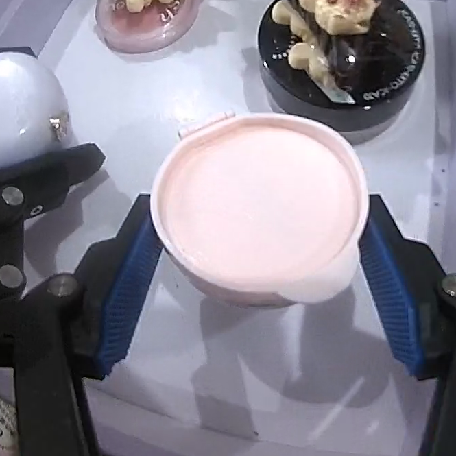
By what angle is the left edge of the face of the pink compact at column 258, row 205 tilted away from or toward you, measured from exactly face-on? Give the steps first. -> Normal (right, down, forward): (-0.09, -0.41, -0.91)
Result: 2° away.
